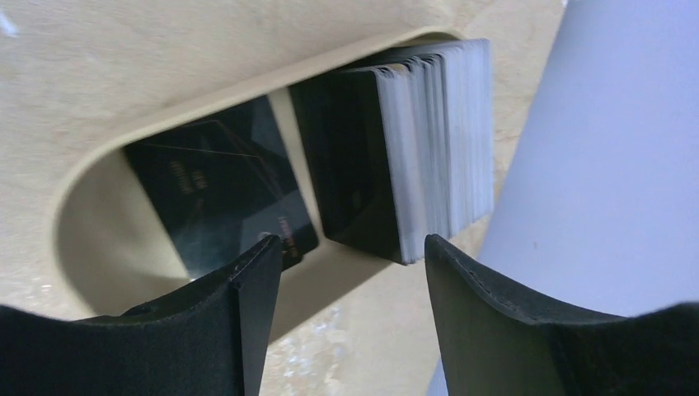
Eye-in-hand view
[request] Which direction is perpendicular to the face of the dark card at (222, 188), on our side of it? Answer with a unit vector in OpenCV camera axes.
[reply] [0.52, 0.28, -0.81]
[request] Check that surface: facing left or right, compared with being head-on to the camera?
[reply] Right.
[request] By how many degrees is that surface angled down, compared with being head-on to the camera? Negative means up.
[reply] 15
